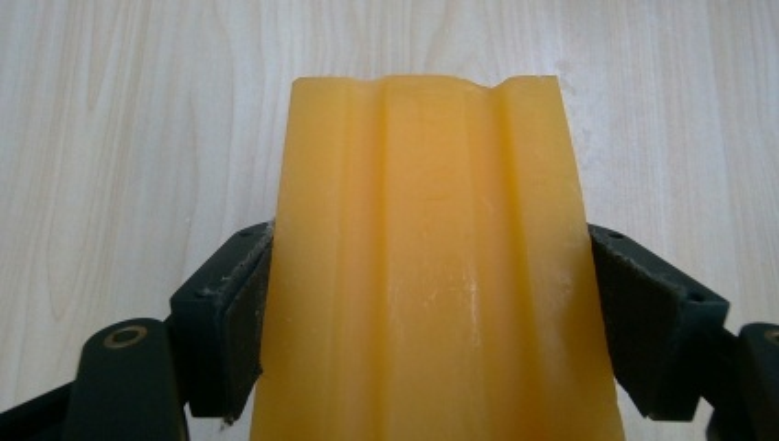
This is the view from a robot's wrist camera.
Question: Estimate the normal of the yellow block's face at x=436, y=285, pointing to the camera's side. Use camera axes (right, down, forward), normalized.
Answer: (-0.01, -0.25, -0.97)

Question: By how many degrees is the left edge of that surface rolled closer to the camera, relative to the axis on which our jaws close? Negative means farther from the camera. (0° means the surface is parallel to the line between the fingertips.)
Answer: -1

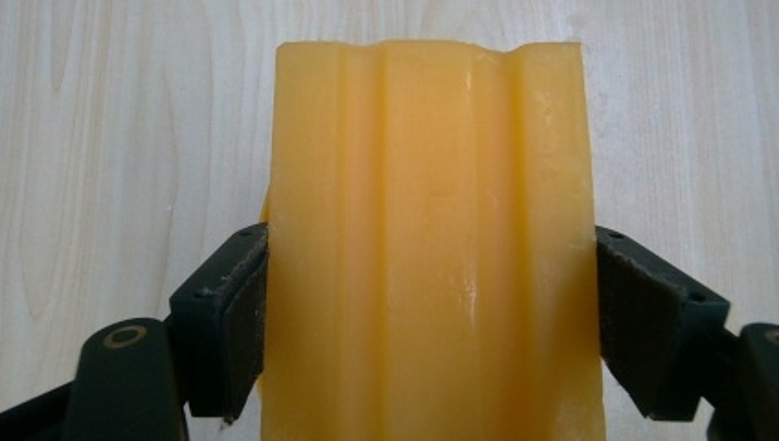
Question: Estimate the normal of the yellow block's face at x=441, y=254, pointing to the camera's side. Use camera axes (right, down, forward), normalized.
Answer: (0.00, -0.13, -0.99)

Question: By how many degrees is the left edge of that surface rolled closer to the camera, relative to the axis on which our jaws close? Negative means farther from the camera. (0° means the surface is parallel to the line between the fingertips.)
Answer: 0

